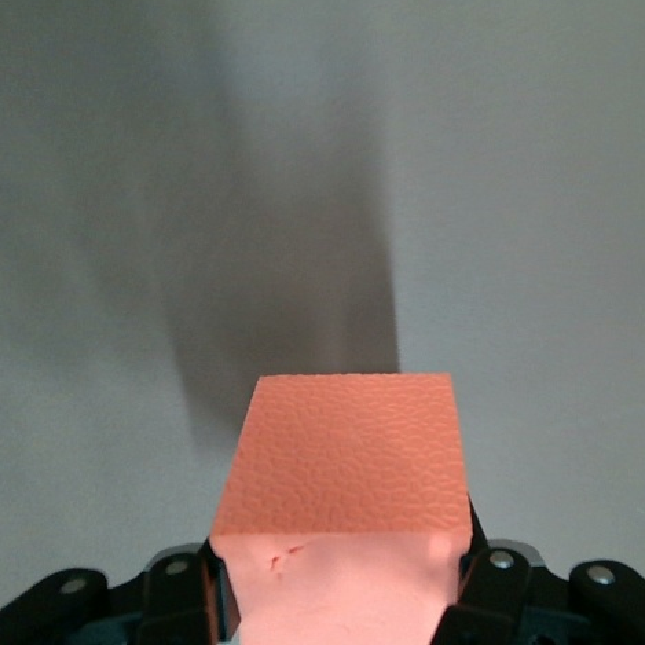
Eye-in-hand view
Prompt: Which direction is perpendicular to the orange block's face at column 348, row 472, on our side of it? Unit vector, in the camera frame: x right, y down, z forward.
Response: (-0.04, -0.87, -0.49)

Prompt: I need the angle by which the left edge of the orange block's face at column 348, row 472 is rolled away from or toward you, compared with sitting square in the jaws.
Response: Toward by 1°.

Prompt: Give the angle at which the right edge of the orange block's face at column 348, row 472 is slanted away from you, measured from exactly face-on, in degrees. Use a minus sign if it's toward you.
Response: -2

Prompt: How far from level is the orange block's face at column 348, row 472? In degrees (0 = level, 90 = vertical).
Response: 83°.

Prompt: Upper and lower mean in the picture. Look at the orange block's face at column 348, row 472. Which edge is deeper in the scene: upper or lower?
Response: Upper.

